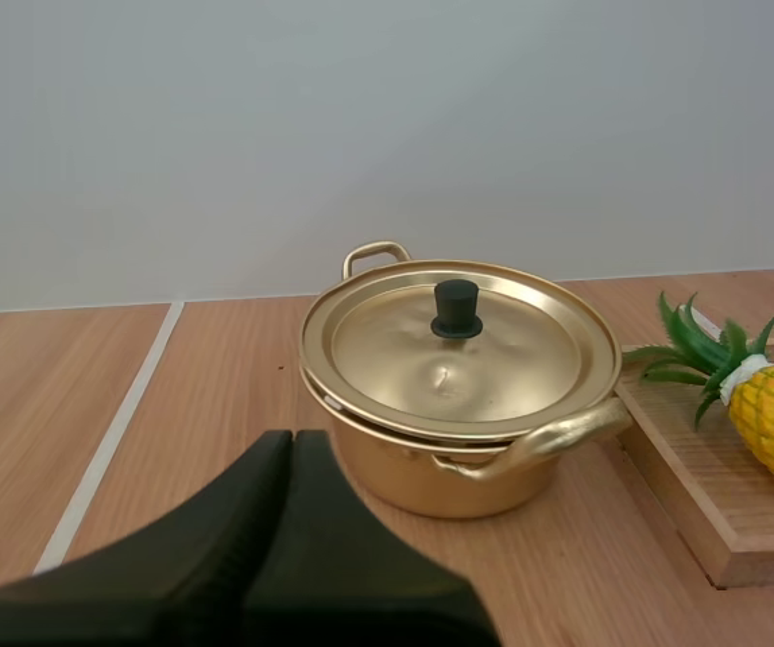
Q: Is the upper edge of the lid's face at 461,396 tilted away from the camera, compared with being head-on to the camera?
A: yes
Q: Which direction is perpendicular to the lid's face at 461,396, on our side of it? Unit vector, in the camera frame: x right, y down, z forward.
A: x=0.00, y=-0.85, z=-0.52
